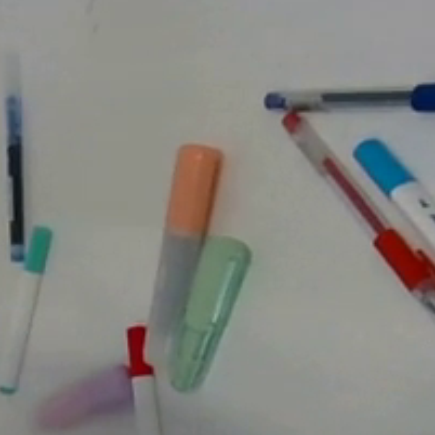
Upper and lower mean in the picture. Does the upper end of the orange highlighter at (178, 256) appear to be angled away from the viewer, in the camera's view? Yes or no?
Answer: No
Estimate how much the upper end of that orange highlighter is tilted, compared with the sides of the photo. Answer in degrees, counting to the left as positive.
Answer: -13
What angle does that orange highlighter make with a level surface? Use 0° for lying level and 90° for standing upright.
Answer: 3 degrees
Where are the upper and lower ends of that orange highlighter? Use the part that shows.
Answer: (203, 145) and (156, 359)
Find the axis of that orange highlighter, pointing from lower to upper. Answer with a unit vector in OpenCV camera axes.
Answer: [0.22, -0.97, -0.13]
